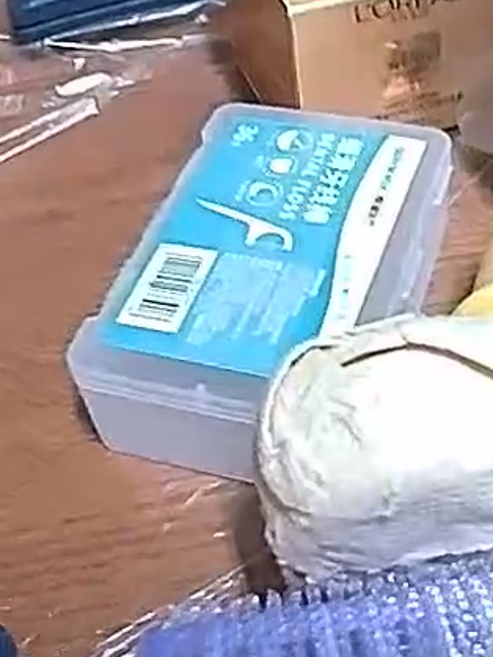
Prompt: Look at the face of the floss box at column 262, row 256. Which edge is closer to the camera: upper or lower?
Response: the lower edge

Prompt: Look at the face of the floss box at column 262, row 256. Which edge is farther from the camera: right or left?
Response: the left edge

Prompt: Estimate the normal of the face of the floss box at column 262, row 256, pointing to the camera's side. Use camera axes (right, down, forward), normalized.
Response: x=-0.13, y=-0.66, z=-0.74

